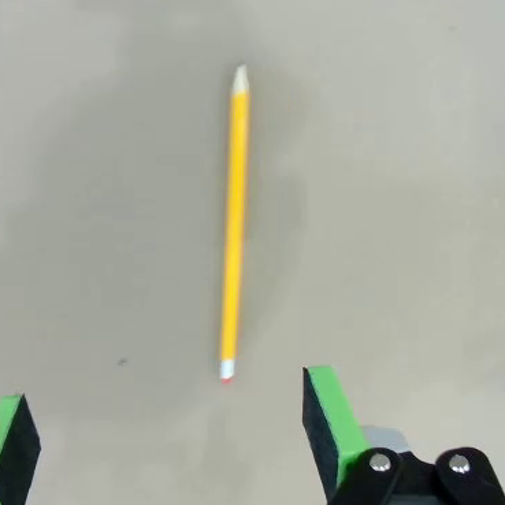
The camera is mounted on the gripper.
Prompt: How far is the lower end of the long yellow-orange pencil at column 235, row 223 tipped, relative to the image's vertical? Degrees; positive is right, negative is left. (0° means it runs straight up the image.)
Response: -3

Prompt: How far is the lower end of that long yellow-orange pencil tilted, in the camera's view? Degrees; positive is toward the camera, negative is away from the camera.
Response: -19

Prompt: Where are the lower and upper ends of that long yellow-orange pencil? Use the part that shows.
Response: column 225, row 382 and column 239, row 64

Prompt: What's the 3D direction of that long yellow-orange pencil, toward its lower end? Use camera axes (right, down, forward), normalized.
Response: x=-0.06, y=0.93, z=0.35

